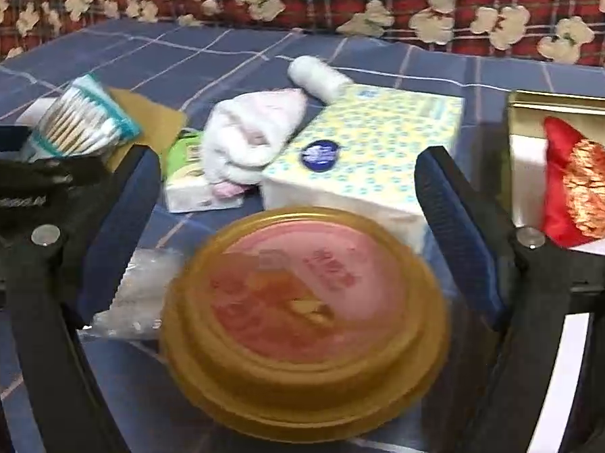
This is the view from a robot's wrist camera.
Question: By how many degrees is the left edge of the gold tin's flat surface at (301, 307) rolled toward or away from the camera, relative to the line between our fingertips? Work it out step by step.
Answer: Normal (right, down, forward): x=-0.01, y=-0.71, z=-0.70
Line between the fingertips: x=1.00, y=-0.01, z=0.04
Result: Away by 2°

